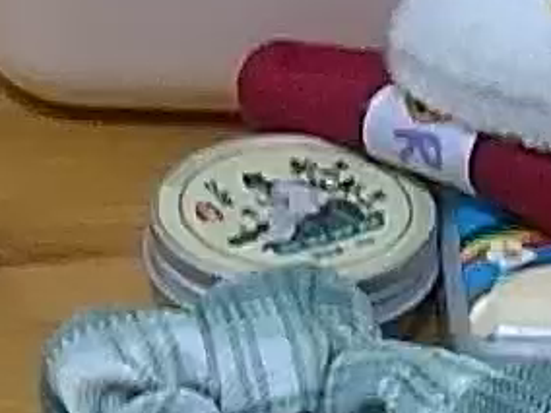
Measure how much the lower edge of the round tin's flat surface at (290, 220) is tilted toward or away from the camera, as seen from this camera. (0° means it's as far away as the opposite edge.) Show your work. Normal (right, down, forward): x=0.03, y=-0.85, z=-0.53
Result: 57° toward
